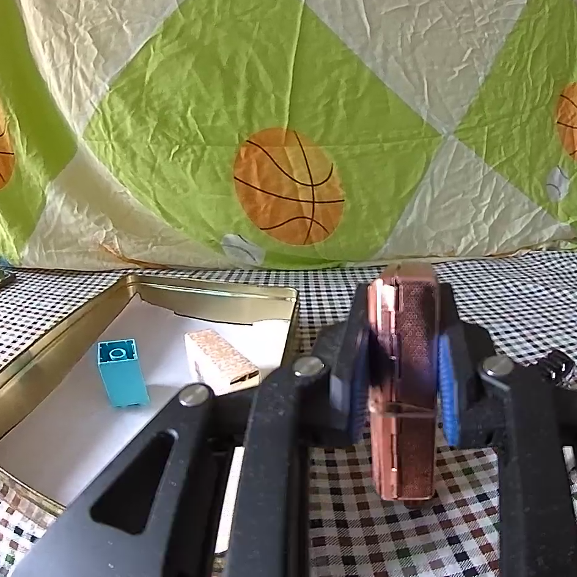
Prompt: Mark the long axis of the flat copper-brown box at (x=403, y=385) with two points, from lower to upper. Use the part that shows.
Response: (x=406, y=503) and (x=401, y=264)

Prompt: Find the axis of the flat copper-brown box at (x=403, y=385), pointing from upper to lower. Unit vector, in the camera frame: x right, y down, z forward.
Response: x=0.03, y=0.99, z=0.16

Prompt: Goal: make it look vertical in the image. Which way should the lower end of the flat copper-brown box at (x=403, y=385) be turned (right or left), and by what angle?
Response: turn it 1 degree left

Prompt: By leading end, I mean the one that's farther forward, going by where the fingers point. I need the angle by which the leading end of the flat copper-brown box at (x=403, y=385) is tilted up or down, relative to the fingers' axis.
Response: 70 degrees up

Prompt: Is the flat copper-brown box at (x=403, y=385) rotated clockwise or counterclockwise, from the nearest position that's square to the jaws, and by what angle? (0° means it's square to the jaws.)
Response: 1 degree counterclockwise

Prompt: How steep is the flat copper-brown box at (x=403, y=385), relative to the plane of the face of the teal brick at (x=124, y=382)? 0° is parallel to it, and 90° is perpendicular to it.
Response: 12 degrees

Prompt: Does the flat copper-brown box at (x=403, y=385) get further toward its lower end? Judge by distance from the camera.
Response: yes

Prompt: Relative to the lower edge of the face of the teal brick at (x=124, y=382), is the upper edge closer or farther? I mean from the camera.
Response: closer

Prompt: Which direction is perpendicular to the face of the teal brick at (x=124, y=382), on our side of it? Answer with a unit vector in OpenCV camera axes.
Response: x=0.40, y=0.33, z=-0.86

